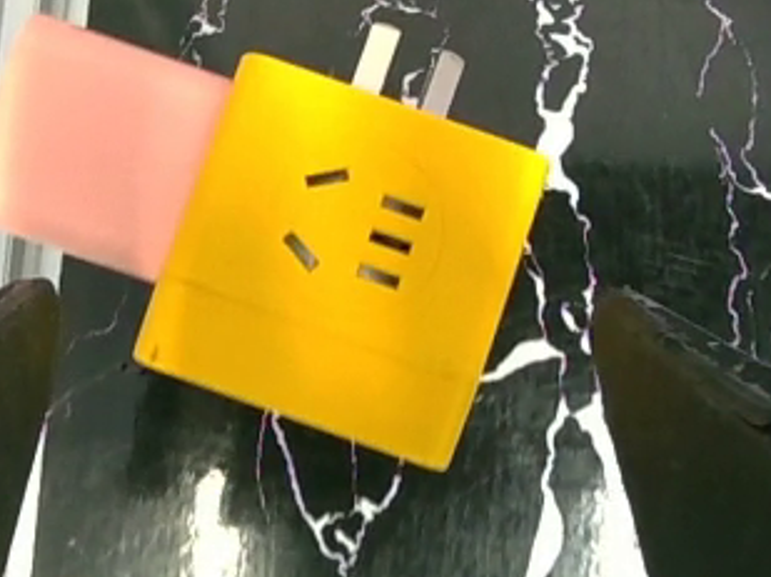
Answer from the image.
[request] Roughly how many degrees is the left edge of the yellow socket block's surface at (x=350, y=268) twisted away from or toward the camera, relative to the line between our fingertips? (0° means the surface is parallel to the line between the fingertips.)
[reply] toward the camera by 1°
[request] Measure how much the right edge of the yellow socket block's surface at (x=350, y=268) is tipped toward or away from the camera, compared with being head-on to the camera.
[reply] away from the camera by 2°
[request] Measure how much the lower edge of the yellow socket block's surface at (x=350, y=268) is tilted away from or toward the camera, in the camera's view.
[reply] toward the camera by 1°
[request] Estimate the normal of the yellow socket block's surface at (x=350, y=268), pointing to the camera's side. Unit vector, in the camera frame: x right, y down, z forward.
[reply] [0.07, 0.00, -1.00]
